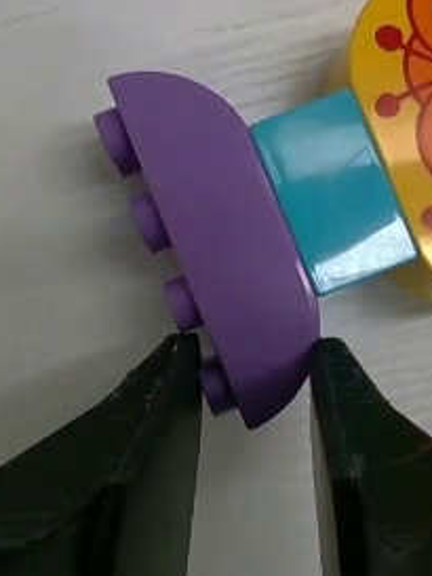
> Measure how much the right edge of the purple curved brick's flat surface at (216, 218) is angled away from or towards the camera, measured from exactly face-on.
towards by 1°
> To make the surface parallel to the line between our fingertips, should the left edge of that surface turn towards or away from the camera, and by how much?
turn it away from the camera by 4°
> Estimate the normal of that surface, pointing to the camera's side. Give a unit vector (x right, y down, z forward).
[-0.02, 0.05, -1.00]
